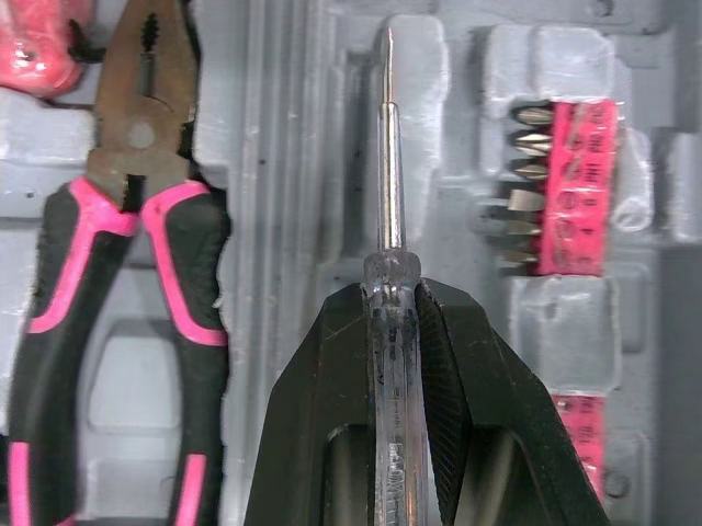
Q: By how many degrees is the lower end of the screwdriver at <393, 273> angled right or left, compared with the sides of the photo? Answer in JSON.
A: {"direction": "right", "degrees": 2}
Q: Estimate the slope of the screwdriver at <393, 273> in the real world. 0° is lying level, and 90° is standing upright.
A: 10 degrees.
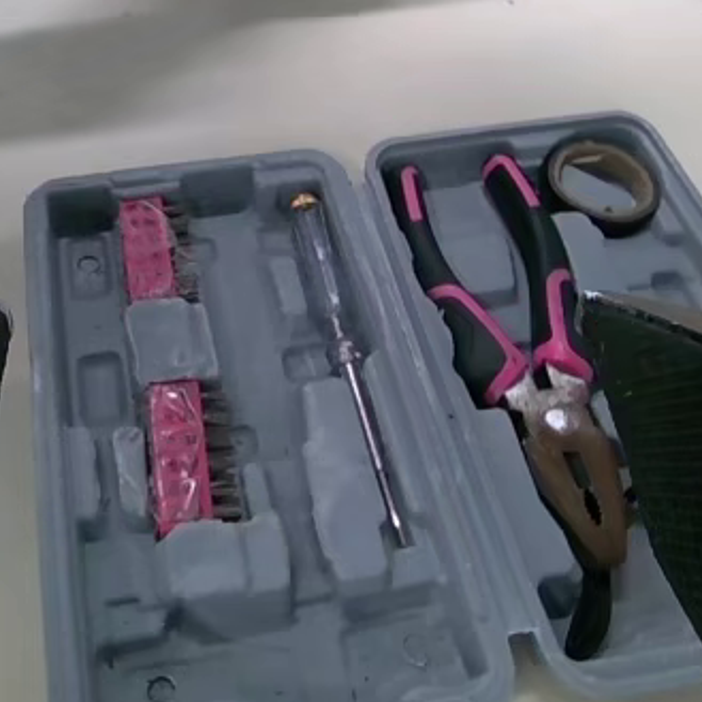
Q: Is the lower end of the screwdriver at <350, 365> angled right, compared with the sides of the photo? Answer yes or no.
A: Yes.
